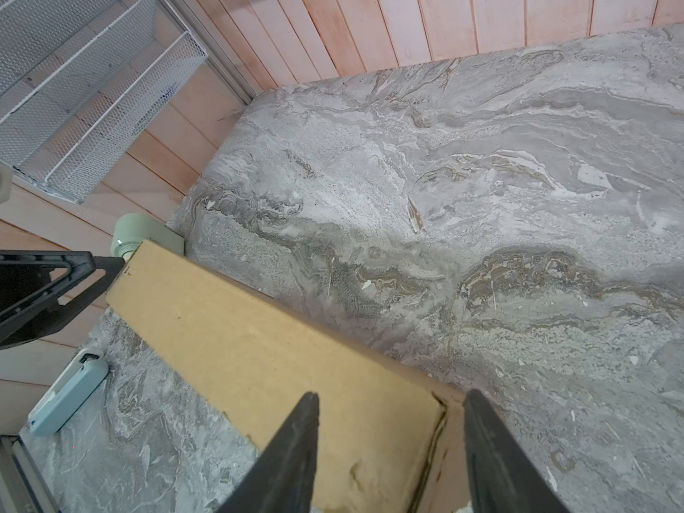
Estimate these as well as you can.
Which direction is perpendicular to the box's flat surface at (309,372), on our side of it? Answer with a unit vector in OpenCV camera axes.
(-0.50, -0.45, -0.74)
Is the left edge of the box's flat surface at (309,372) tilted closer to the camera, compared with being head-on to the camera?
no
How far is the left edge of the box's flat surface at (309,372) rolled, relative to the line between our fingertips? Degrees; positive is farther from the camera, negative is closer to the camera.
23
